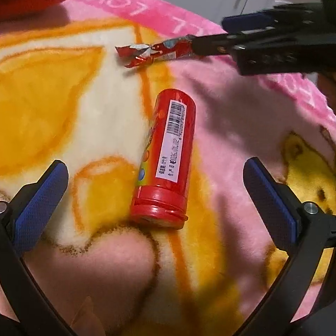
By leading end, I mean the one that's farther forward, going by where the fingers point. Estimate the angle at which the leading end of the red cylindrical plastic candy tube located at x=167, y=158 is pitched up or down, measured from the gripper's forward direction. up by 32°
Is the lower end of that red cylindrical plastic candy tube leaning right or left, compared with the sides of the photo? left
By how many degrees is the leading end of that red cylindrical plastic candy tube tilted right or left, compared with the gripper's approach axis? right by 12°
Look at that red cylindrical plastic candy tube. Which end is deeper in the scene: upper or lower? the upper end
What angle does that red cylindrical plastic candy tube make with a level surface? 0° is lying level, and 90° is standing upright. 2°
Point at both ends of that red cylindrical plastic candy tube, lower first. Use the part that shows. x=155, y=227 and x=177, y=88
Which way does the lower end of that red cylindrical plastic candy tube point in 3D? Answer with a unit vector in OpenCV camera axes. x=-0.13, y=0.89, z=-0.44
